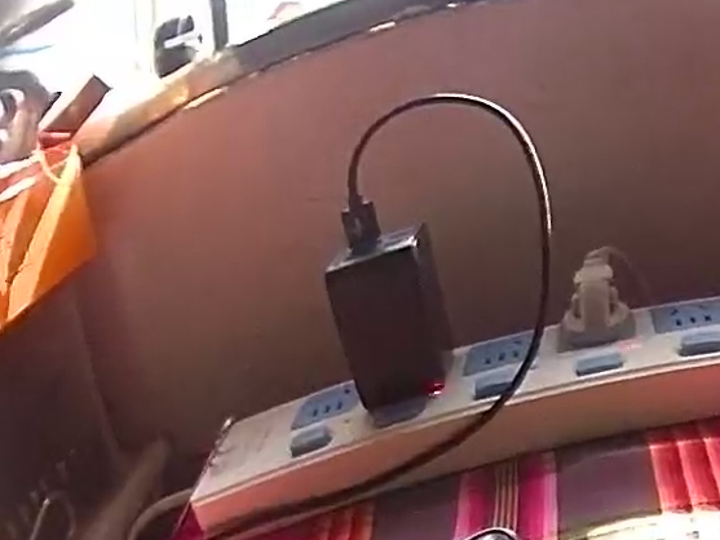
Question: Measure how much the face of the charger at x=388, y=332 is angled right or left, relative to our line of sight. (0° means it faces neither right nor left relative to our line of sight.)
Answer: left by 4°

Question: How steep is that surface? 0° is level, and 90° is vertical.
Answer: 87°

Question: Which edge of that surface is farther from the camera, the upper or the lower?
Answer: lower

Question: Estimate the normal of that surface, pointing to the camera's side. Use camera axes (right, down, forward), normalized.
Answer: x=-0.11, y=0.29, z=-0.95

